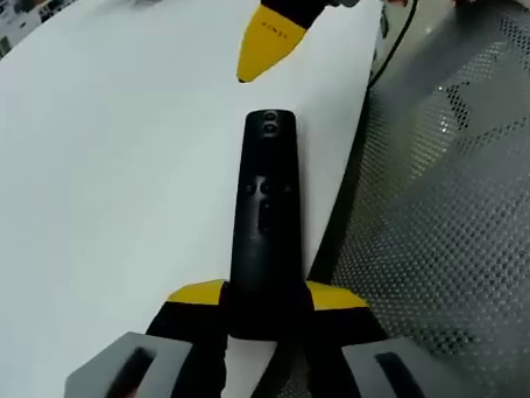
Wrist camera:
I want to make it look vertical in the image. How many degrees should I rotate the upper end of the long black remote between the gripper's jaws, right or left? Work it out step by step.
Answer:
Ends: upper (x=270, y=109); lower (x=265, y=339)
Result: turn it left by 1 deg
